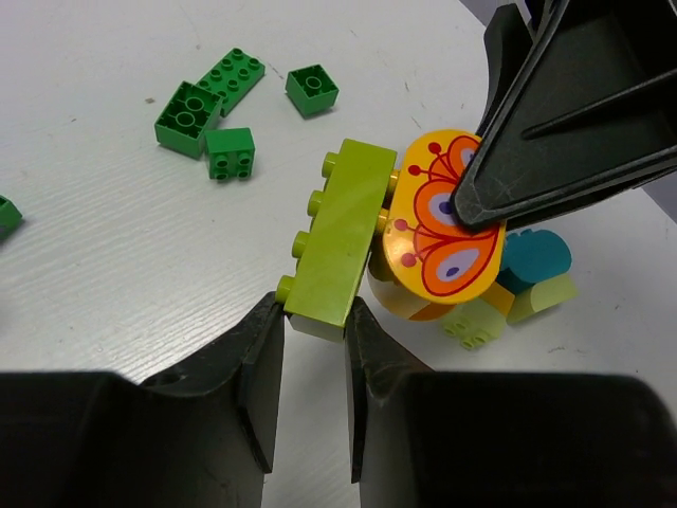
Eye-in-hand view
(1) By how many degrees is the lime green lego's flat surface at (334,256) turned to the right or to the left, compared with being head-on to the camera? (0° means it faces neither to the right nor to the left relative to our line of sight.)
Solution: 4° left
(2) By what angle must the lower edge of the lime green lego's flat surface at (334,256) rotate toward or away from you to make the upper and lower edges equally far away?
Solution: turn it 17° away from me
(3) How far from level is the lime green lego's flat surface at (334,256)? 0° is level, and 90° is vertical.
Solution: 21°
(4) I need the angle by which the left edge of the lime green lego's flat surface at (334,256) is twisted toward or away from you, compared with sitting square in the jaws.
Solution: 4° away
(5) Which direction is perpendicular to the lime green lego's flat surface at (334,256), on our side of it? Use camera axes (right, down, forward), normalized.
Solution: x=-0.07, y=-0.30, z=-0.95
